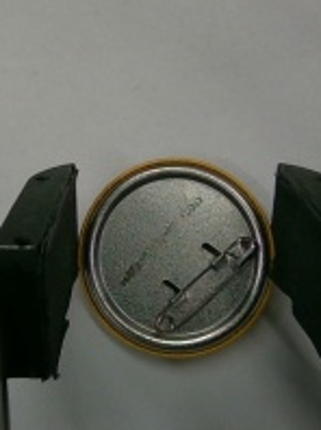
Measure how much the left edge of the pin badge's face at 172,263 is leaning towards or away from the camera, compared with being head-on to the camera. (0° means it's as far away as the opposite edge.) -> 0 degrees
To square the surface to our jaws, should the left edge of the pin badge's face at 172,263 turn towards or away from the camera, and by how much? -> Turn it towards the camera by 5 degrees
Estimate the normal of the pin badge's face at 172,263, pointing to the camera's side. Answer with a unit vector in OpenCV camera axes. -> (-0.02, -0.22, -0.97)
